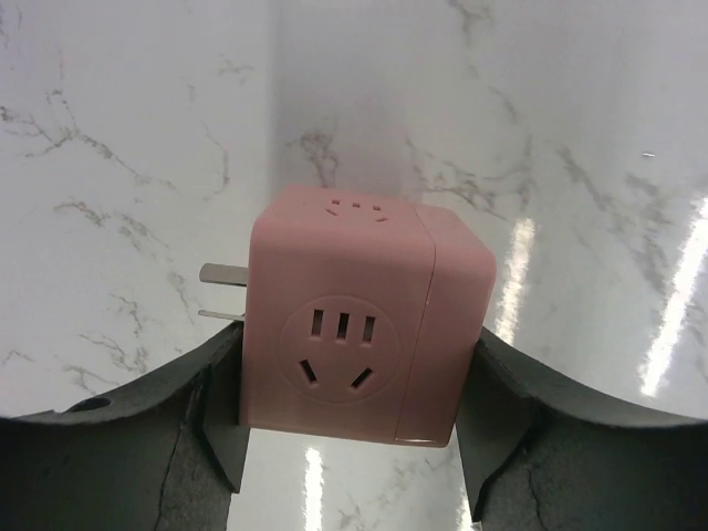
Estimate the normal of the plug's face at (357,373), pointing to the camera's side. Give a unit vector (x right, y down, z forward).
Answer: [0.02, 0.30, -0.96]
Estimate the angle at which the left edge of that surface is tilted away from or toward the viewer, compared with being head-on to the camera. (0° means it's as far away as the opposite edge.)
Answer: 2° toward
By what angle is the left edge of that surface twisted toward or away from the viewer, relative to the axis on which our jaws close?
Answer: 2° toward
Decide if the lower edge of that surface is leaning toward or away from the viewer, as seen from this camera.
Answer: away
